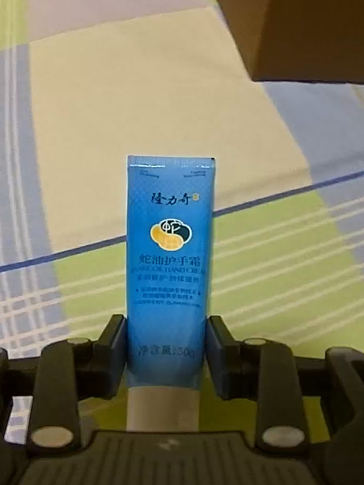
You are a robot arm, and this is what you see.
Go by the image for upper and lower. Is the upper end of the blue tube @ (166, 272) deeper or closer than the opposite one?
Closer
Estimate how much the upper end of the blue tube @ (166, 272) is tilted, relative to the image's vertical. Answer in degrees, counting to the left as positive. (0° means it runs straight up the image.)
0
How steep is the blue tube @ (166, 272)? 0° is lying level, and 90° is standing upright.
37°
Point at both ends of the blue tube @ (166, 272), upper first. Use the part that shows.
(167, 156) and (166, 387)
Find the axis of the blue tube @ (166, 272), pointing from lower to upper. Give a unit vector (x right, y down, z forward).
x=0.01, y=-0.97, z=-0.23
